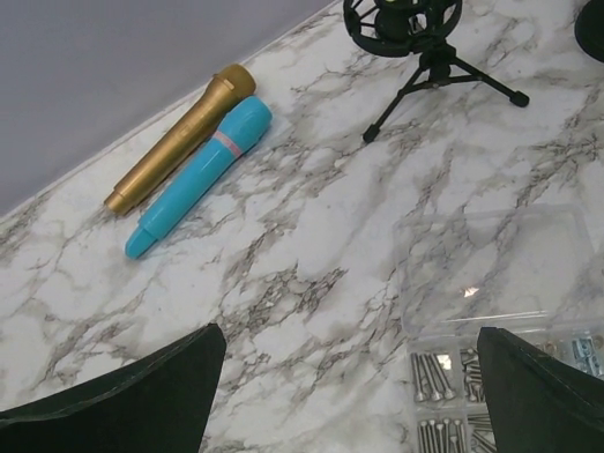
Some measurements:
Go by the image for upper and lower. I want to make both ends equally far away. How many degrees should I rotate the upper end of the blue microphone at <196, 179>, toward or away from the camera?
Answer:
turn it 3° toward the camera
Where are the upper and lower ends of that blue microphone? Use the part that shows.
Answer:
<263, 103> and <129, 257>
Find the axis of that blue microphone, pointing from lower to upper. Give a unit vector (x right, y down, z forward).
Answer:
[0.64, -0.76, 0.11]
